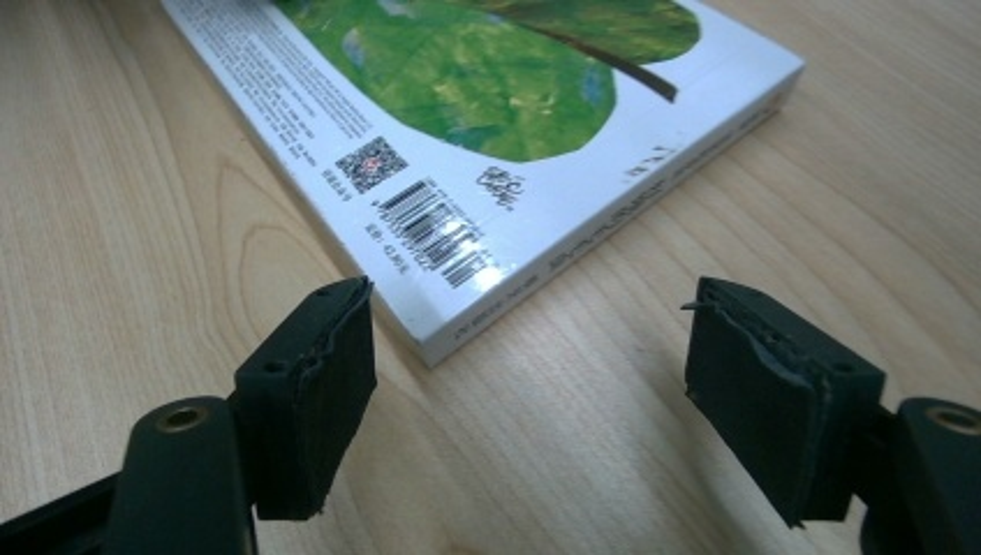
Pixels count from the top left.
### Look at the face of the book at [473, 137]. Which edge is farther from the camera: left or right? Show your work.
Normal (right, down, forward): (-0.09, -0.46, -0.88)
Result: Left

